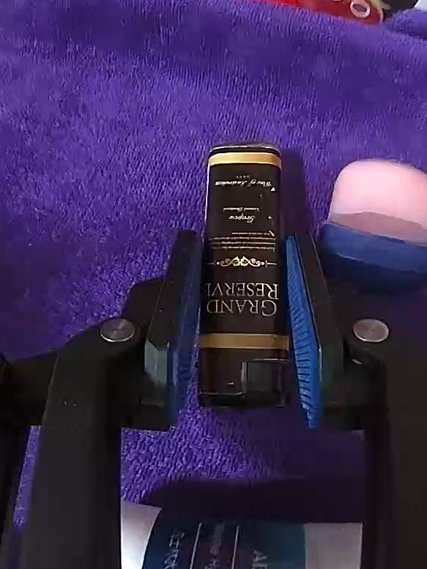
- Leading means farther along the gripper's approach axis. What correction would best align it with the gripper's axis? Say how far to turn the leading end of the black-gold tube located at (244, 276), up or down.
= turn it down by 44 deg
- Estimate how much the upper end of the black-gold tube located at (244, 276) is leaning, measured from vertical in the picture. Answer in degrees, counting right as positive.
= 2
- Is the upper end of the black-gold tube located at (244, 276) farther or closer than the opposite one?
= farther
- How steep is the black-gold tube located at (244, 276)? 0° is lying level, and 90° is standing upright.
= 1 deg
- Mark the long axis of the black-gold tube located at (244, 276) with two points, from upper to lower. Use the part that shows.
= (247, 145) and (240, 406)
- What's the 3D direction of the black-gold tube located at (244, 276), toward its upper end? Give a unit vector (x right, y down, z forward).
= (0.05, -0.98, 0.20)
